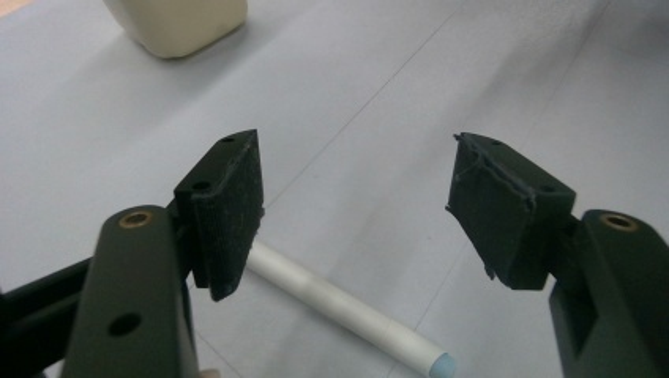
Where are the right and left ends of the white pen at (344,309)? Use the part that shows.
(453,374) and (248,250)
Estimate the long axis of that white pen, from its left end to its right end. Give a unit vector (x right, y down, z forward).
[0.86, 0.42, -0.30]
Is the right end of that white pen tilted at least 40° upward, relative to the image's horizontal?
No.
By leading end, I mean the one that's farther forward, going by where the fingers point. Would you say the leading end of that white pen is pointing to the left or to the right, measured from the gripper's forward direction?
Left.
